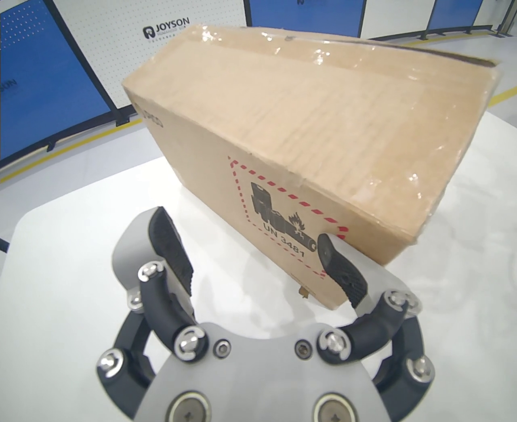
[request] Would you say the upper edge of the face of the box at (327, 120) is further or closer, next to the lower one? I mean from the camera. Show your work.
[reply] Normal (right, down, forward): (-0.26, -0.42, -0.87)
Result: Further.
